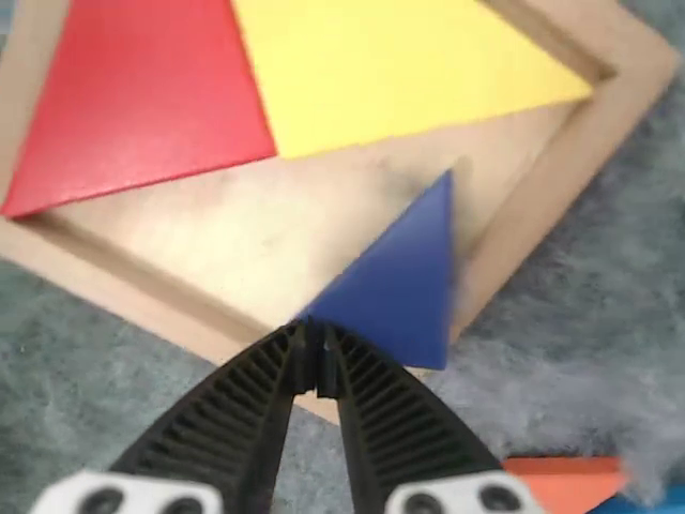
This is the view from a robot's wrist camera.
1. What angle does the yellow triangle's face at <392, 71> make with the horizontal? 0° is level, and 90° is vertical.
2 degrees
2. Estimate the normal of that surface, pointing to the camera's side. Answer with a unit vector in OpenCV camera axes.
[0.00, 0.41, -0.91]
